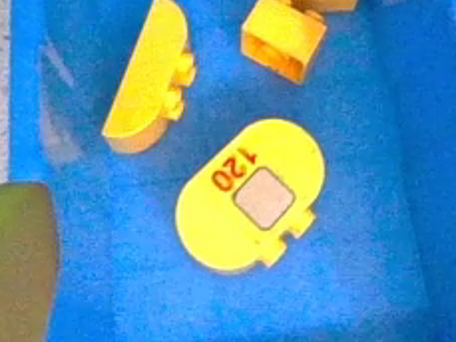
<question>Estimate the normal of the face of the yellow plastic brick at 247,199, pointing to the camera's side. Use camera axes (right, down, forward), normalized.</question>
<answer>[-0.04, -0.19, -0.98]</answer>
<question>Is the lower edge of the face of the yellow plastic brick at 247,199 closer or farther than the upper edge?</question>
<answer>Closer</answer>
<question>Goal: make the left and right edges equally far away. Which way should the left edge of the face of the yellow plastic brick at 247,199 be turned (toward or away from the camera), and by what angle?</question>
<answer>Turn it 1° toward the camera</answer>
